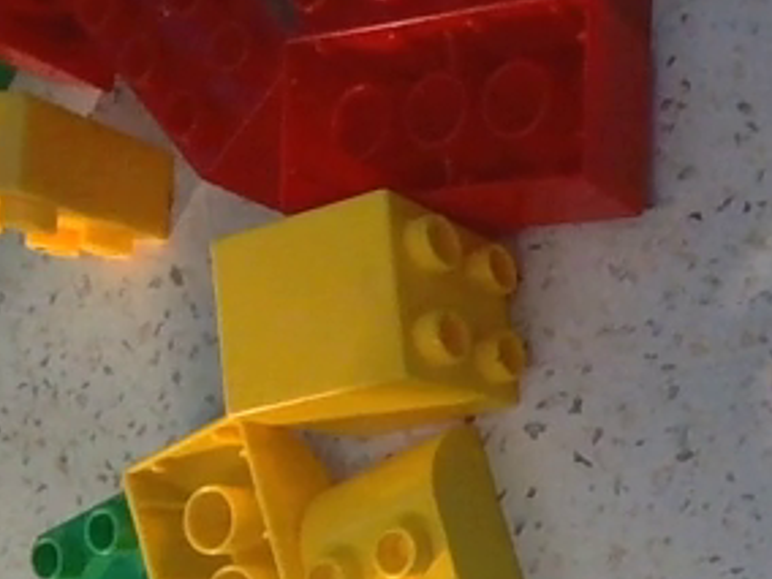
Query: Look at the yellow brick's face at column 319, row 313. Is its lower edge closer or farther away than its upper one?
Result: Closer.
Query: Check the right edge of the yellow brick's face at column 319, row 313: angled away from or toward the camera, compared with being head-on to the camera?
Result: Toward.
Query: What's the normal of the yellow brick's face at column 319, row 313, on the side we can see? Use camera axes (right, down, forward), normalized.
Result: x=-0.65, y=-0.20, z=-0.73
